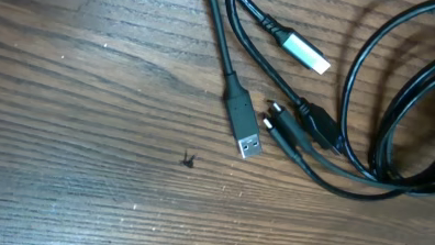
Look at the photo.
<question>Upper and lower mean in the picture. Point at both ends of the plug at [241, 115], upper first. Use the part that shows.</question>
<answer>[230, 73] and [252, 156]</answer>
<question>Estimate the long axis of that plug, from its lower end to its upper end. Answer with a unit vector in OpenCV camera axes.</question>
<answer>x=-0.27, y=-0.89, z=-0.37</answer>
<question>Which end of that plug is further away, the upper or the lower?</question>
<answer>Lower.</answer>
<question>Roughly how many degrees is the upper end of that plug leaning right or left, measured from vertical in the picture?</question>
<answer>Left by 15 degrees.</answer>
